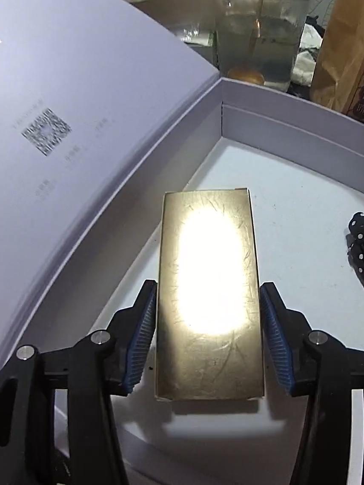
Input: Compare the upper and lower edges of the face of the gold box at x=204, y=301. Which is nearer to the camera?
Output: Lower
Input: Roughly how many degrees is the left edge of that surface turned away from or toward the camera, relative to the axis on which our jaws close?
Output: Away by 5°
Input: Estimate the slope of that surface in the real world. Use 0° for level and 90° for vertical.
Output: 1°
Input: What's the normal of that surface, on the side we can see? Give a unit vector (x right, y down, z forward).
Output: x=-0.15, y=-0.40, z=-0.90
